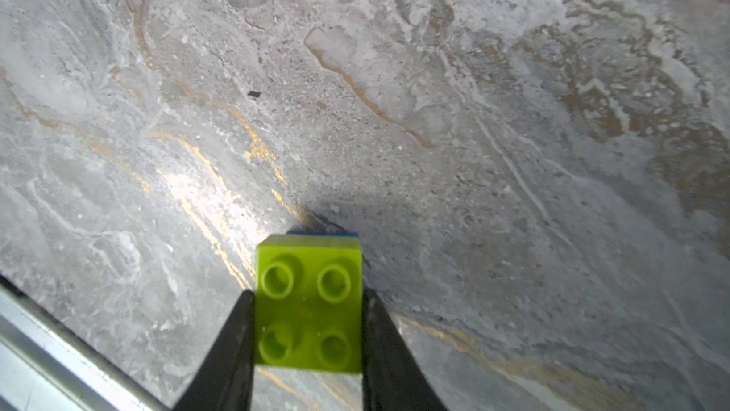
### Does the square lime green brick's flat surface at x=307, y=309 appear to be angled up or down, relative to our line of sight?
down

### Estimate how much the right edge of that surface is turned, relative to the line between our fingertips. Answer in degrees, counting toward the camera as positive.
5

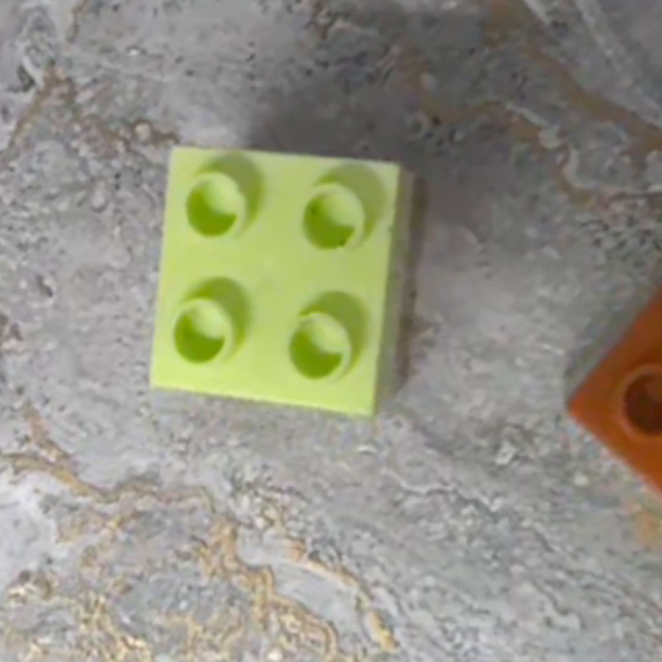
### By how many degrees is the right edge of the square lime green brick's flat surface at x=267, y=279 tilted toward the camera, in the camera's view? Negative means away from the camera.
10

